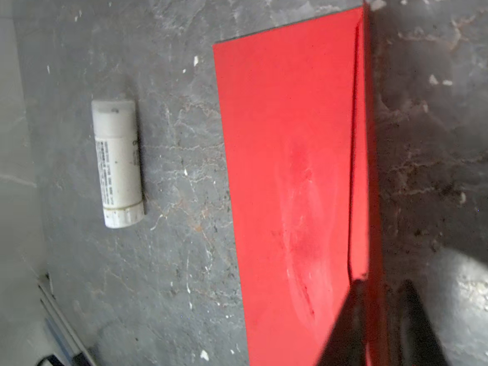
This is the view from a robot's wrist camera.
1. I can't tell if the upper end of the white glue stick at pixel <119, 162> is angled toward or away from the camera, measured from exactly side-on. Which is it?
Toward
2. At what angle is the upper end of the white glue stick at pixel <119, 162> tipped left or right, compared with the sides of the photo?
3 degrees left
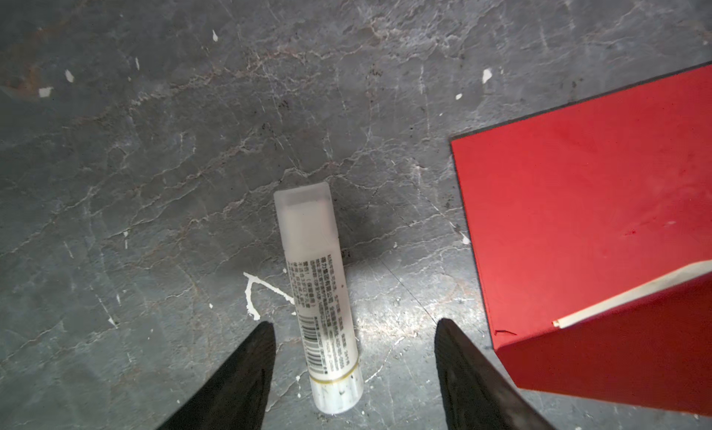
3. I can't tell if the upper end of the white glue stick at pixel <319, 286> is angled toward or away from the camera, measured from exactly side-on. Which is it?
Toward
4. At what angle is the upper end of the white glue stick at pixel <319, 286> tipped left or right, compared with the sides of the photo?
10 degrees left
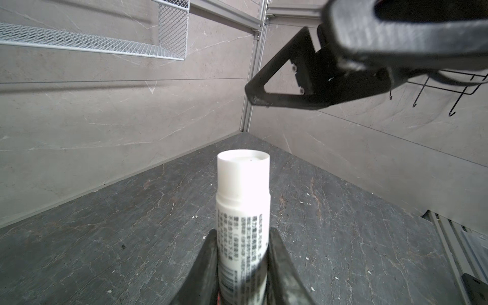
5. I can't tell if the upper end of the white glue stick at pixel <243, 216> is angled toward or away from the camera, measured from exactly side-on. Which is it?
Toward
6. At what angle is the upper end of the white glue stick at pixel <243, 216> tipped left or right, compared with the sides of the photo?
0 degrees
